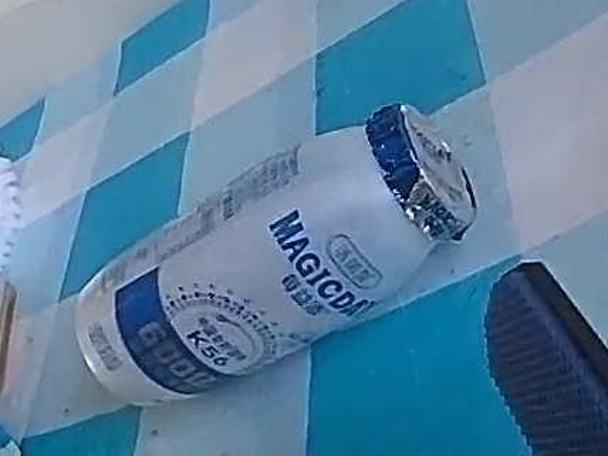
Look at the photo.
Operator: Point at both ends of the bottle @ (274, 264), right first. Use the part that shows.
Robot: (455, 150) and (88, 368)
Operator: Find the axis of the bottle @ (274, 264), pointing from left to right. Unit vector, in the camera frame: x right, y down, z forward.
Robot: [0.81, -0.50, -0.31]
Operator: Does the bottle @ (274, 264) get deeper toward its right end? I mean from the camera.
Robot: no
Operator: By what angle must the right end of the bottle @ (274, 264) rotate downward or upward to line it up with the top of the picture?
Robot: turn it 31 deg downward
